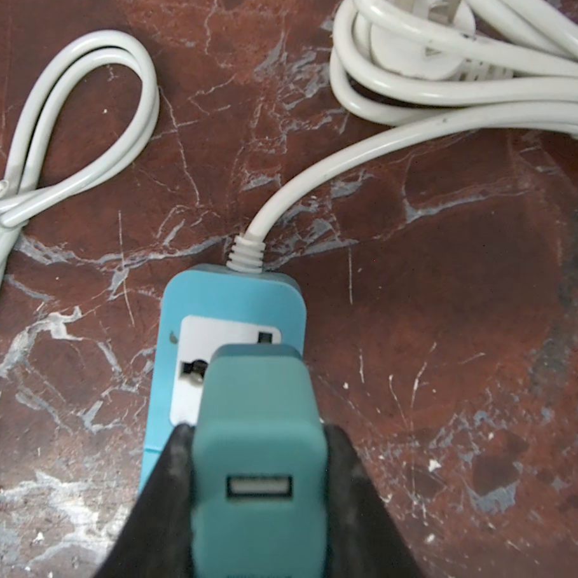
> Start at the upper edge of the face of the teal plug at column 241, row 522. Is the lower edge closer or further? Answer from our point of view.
Further
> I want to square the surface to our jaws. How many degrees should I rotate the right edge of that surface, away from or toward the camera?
Turn it toward the camera by 1 deg
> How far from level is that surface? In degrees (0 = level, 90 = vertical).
5 deg
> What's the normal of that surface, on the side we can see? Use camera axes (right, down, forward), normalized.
x=0.12, y=0.11, z=-0.99
